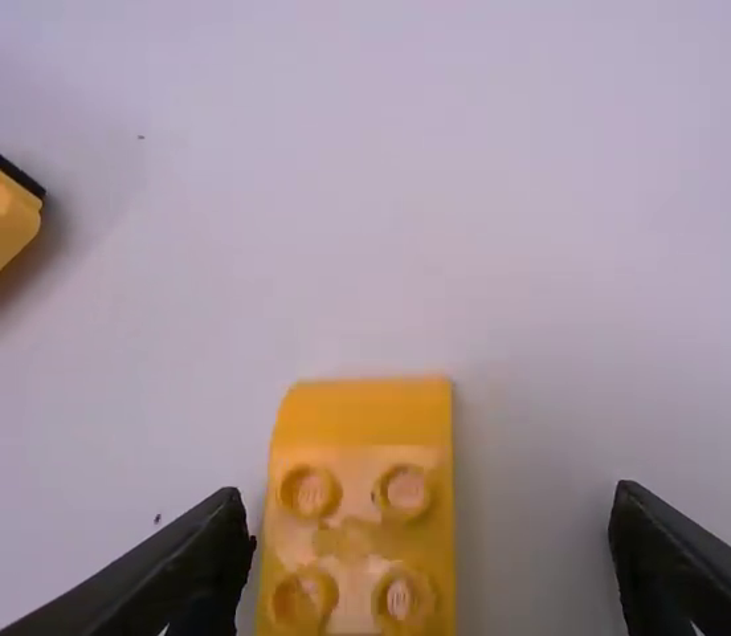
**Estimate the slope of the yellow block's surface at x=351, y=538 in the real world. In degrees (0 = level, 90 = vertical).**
2°.

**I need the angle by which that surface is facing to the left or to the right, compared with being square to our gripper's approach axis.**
Left by 2°.

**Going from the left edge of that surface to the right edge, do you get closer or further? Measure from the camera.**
Closer.

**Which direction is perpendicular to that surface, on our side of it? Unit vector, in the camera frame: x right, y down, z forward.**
(-0.14, -0.34, -0.93)

